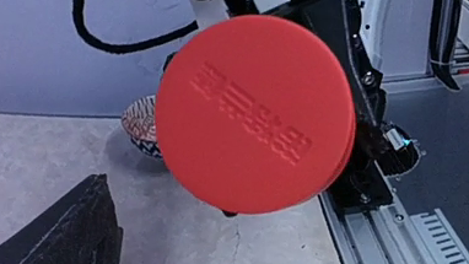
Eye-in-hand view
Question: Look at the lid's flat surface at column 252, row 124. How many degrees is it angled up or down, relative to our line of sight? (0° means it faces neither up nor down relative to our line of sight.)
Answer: 1° up

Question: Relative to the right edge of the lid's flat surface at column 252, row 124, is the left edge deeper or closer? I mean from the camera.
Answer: Deeper

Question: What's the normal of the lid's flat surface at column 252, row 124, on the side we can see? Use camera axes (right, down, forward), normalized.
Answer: (-0.29, 0.00, -0.96)

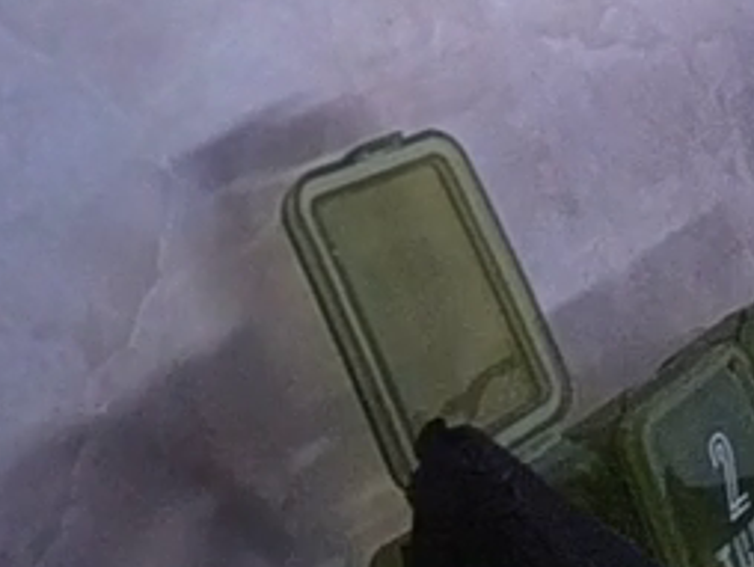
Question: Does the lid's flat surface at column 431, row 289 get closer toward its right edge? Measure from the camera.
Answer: No

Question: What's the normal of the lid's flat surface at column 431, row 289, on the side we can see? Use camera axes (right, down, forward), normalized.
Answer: (0.53, -0.19, -0.82)

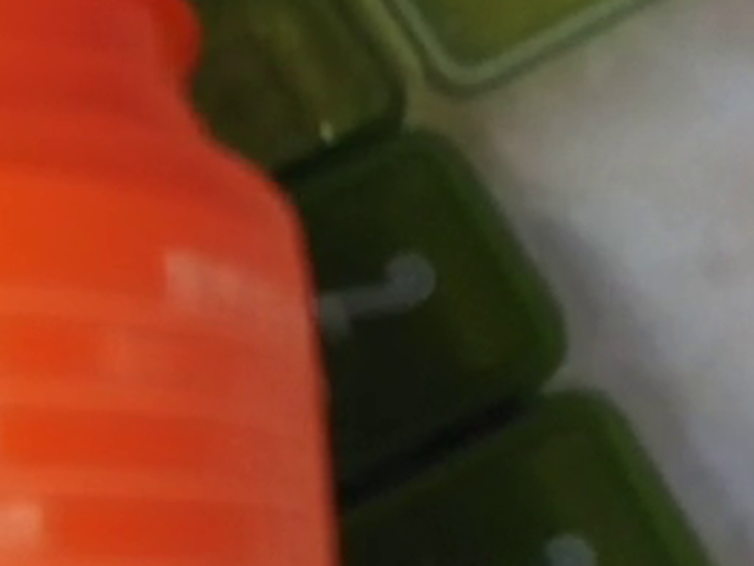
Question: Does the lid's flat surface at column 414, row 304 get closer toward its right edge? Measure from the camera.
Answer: No

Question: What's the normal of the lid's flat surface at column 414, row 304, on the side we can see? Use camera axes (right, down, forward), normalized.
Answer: (0.13, -0.28, -0.95)

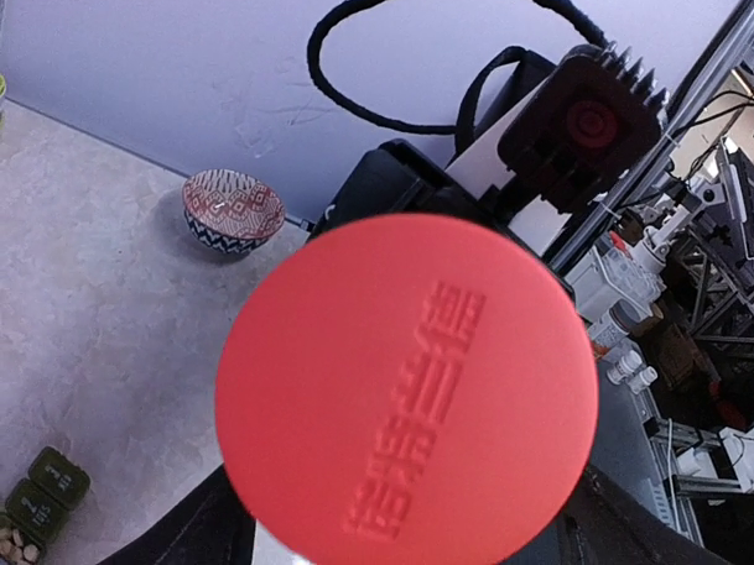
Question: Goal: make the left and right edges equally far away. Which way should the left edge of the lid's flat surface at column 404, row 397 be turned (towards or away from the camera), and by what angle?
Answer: Turn it 1° towards the camera

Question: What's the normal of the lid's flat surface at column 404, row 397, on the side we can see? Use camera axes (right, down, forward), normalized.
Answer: (-0.07, -0.14, -0.99)

